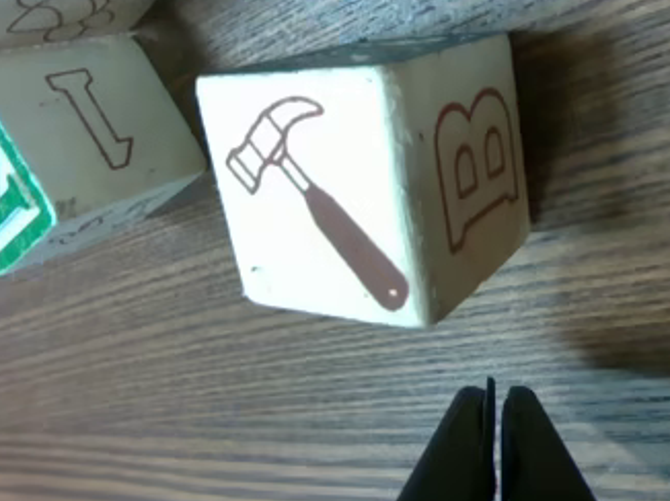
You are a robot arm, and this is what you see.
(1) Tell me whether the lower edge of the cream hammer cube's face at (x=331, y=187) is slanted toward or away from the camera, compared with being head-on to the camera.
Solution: Away.
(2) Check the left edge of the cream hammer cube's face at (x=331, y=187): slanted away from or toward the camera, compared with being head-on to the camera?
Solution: Away.
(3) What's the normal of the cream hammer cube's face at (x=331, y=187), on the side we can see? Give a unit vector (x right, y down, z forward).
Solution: [-0.60, 0.39, -0.70]
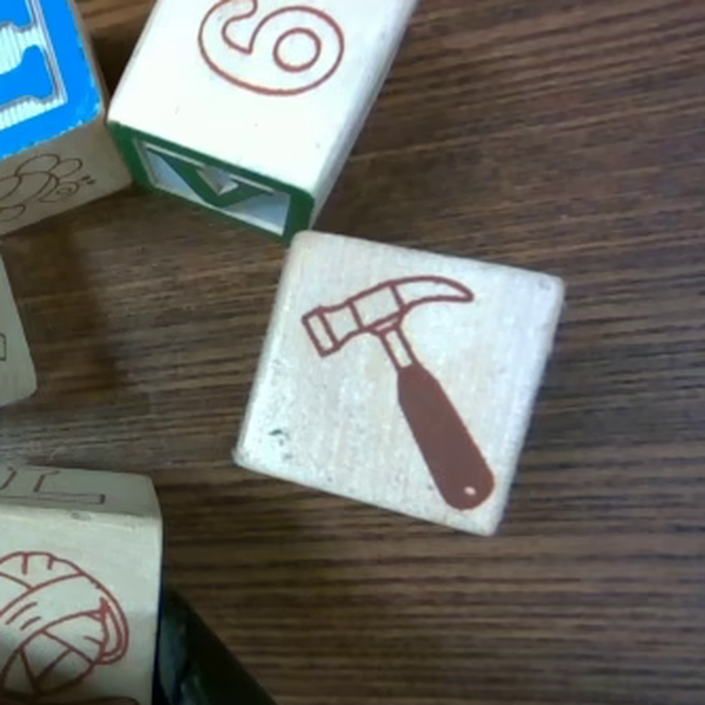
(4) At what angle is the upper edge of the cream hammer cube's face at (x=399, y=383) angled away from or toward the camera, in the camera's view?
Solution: 1 degree away.
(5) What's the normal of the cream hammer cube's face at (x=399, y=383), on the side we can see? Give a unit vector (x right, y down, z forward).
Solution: [0.13, -0.07, -0.99]
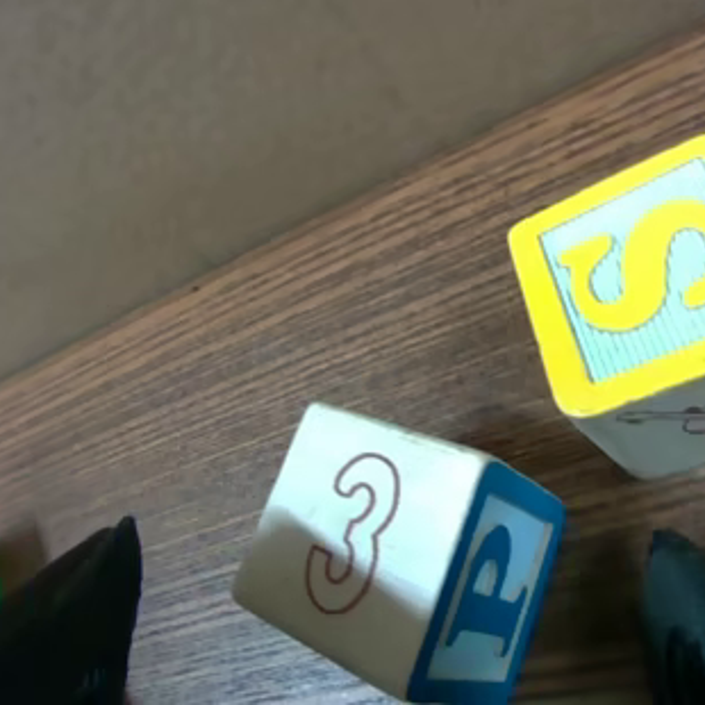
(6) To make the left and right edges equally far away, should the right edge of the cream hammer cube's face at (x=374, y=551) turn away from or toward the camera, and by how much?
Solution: Turn it 33 degrees away from the camera.
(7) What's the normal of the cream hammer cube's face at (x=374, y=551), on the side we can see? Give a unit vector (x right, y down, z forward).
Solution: [-0.56, -0.37, -0.74]
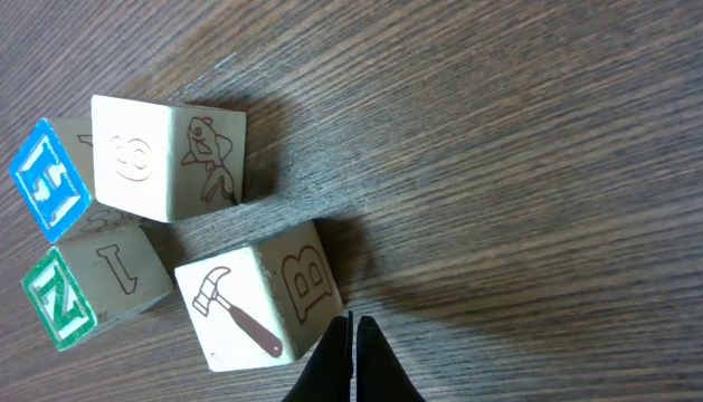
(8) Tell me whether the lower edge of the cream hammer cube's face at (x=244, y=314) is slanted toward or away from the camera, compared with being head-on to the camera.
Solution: Away.
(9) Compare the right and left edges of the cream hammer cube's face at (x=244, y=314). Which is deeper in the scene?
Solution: Left.
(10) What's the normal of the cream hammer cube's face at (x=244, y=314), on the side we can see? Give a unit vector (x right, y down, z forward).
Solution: [-0.36, 0.16, -0.92]
